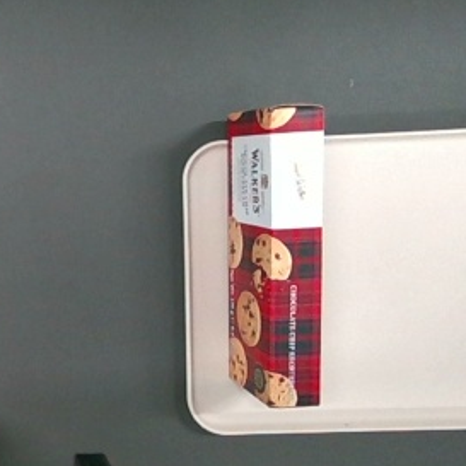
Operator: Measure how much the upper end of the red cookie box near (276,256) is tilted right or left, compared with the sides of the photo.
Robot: 0 deg.
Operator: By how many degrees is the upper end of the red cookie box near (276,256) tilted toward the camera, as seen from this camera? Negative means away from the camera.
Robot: 9
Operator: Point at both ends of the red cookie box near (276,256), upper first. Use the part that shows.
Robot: (276,106) and (275,407)
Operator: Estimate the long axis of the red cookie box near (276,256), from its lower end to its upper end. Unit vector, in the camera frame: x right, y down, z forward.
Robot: (-0.01, -0.99, -0.11)
